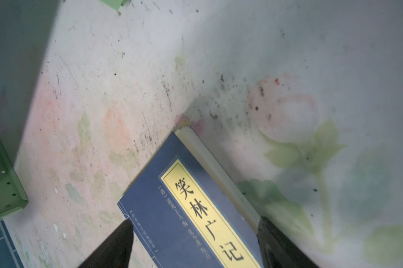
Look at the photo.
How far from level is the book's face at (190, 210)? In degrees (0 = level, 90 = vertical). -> 2 deg
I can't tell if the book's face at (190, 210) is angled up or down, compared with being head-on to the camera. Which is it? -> down
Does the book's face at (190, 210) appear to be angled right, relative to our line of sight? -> no
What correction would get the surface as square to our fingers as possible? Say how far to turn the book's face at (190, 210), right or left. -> turn it 31 deg right
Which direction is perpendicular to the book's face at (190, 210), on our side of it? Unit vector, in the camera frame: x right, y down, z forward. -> (-0.44, 0.15, -0.88)
